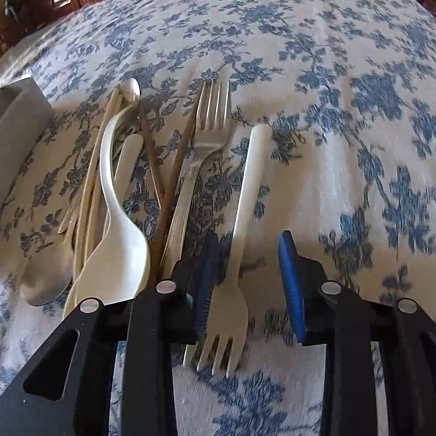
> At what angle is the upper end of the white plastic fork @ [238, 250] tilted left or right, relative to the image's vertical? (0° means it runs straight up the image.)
Right by 10°
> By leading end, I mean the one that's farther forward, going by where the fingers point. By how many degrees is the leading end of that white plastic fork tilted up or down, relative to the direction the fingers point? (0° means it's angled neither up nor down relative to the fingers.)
Up by 46°
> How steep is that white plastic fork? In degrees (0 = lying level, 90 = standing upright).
3°
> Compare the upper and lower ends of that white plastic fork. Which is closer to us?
Lower
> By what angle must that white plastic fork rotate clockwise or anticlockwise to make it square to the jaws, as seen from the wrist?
Turn it anticlockwise by 13°
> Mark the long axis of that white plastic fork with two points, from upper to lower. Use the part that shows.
[261, 124] and [215, 375]
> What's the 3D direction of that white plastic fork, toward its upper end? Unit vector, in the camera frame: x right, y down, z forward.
x=0.21, y=-0.92, z=0.32
